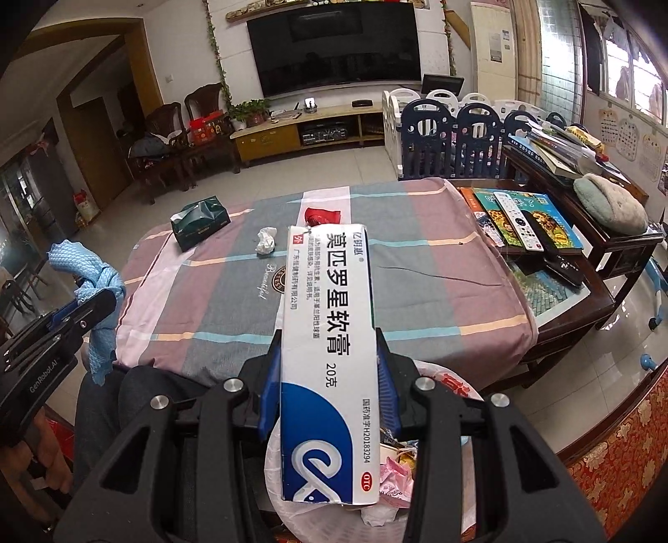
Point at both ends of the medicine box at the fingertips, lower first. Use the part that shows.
<330, 507> and <330, 224>
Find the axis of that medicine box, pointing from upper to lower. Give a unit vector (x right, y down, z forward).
x=0.01, y=0.89, z=-0.45
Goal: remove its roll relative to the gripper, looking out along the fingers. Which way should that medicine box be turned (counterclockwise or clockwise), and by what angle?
0 degrees
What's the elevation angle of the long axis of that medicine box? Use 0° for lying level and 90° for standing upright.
18 degrees
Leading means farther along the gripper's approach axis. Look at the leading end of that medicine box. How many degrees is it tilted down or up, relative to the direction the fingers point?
up by 48 degrees
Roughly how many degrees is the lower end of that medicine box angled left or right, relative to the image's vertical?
0 degrees
